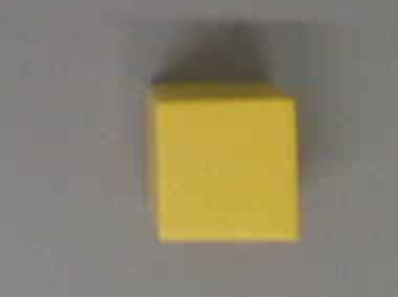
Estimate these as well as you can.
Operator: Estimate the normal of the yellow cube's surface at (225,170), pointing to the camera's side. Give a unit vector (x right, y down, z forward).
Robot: (0.13, 0.16, -0.98)
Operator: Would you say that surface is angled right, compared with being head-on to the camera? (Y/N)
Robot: Y
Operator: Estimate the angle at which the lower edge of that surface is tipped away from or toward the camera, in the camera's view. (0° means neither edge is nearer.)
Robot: 10° away.
